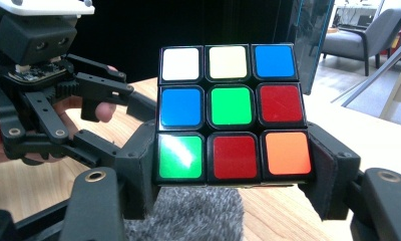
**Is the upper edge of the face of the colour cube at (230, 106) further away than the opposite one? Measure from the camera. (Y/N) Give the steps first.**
Normal (right, down, forward): x=-0.07, y=-0.32, z=-0.95
Result: Y

